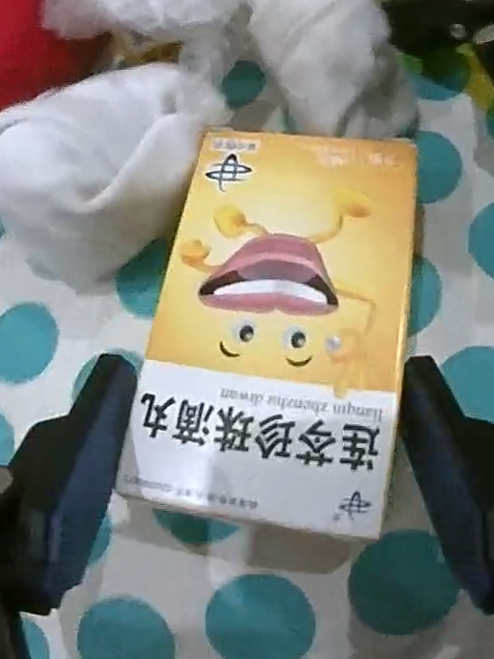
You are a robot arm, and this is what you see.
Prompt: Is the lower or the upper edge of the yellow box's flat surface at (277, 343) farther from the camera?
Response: the upper edge

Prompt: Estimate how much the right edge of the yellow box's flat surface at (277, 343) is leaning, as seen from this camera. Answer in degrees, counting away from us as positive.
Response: -6

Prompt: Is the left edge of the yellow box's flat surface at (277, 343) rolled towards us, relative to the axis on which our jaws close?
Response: no

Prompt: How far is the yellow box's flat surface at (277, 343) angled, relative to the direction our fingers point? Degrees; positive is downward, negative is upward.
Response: -44

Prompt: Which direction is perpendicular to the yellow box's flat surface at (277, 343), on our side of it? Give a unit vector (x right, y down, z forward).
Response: x=-0.16, y=-0.30, z=-0.94

